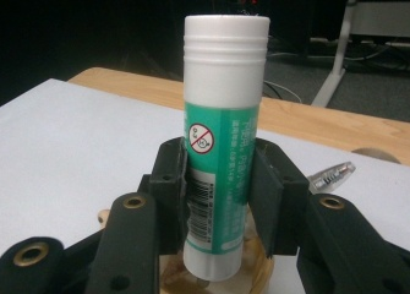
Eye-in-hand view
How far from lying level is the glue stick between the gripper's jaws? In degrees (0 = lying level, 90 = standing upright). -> 66 degrees.
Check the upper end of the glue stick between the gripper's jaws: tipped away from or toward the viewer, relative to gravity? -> Away.
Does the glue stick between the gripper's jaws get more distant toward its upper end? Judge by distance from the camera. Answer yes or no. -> No.
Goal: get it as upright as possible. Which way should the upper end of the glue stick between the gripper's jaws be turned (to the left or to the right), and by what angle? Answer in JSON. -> {"turn": "left", "degrees": 10}
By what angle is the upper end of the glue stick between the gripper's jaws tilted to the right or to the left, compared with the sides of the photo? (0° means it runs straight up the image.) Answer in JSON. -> {"direction": "right", "degrees": 3}
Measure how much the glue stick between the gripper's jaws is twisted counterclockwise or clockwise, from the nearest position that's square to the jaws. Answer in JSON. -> {"direction": "CW", "degrees": 1}
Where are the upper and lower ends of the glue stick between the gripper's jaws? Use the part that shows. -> column 227, row 15 and column 212, row 280
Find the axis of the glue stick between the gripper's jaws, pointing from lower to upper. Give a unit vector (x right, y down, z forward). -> [0.03, -0.94, -0.34]
